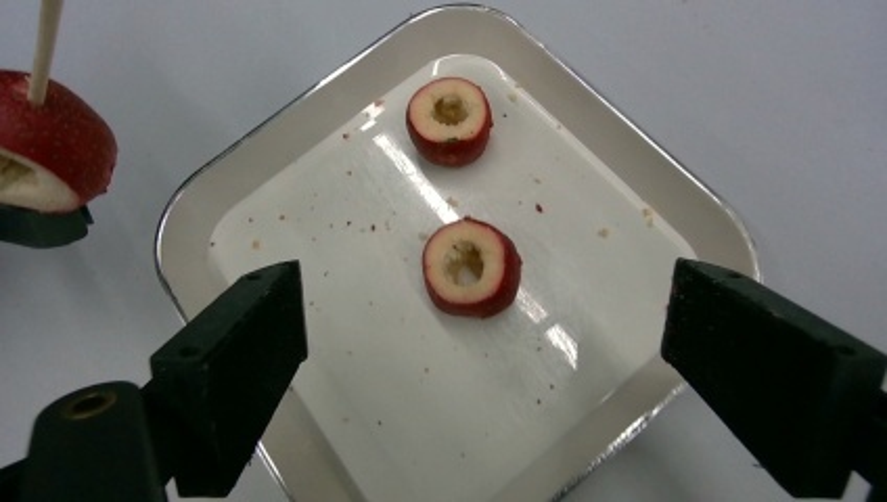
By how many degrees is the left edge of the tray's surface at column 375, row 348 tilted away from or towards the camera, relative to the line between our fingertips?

7° away

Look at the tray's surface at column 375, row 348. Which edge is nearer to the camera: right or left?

Right

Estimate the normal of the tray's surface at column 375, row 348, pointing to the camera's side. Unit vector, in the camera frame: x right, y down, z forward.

[-0.11, -0.29, -0.95]

